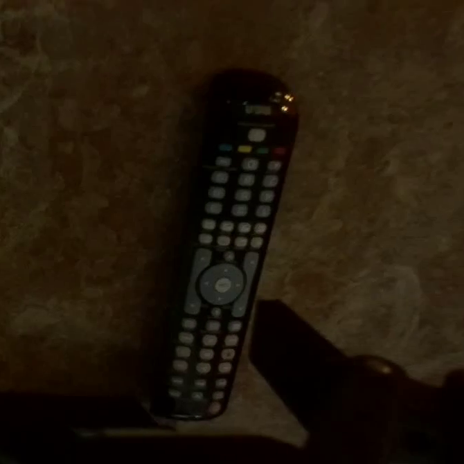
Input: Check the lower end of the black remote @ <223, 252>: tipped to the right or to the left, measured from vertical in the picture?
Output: Left.
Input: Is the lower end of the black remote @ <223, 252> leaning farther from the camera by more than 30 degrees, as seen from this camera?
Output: No.
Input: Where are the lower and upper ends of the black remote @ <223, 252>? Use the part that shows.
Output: <187, 423> and <261, 71>
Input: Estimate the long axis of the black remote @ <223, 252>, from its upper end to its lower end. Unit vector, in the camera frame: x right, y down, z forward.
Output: x=-0.18, y=0.96, z=0.22
